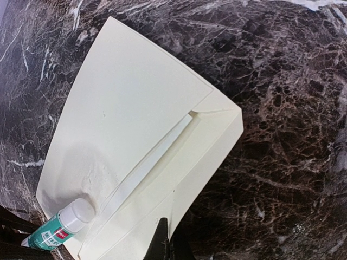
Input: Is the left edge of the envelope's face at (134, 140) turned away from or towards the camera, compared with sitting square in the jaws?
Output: Away from the camera.
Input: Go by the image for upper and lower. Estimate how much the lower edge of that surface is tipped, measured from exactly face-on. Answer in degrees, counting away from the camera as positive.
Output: 5
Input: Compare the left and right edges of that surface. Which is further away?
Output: The left edge.
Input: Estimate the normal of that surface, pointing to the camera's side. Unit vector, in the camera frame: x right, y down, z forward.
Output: x=-0.43, y=0.02, z=-0.90
